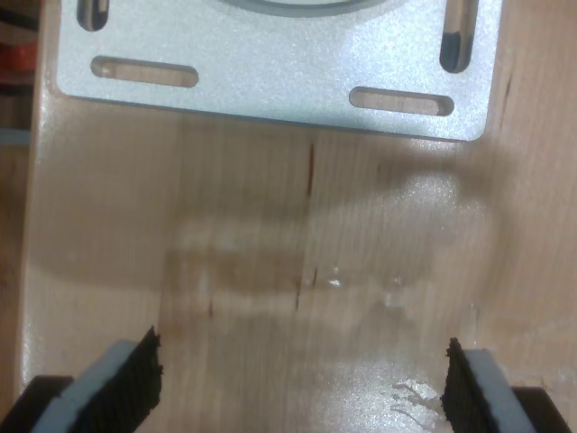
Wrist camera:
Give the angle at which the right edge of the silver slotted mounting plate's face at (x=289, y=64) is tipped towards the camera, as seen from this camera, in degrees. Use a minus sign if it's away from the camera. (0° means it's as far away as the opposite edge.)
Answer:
1
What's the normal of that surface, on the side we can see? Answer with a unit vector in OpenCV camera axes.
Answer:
x=-0.01, y=0.12, z=-0.99
